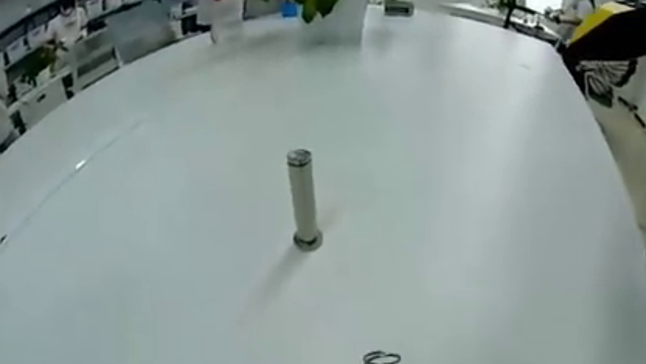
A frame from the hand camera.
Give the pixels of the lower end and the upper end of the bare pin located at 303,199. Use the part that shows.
309,250 and 299,149
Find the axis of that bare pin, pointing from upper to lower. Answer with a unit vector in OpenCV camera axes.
x=0.04, y=0.81, z=0.59
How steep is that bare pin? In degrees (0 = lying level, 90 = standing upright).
89°
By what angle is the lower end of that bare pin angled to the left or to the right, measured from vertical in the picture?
right by 6°
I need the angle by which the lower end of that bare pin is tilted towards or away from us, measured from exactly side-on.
away by 40°
